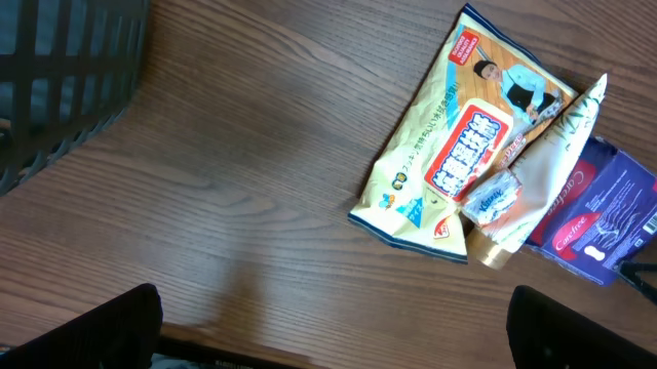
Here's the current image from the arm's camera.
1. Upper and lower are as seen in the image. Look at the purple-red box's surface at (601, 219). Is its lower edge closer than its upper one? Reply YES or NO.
NO
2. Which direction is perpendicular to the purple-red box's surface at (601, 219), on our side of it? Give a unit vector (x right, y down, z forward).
(0.05, 0.23, -0.97)
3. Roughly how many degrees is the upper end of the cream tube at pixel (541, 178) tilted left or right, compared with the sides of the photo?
31° right
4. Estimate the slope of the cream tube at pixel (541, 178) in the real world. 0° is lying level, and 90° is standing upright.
6°
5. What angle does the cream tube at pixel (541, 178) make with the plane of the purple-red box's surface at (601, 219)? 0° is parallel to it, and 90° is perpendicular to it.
3°
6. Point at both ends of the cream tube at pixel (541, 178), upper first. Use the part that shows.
(604, 74) and (487, 266)
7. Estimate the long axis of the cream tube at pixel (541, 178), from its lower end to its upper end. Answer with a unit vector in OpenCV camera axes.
(0.45, -0.88, -0.14)
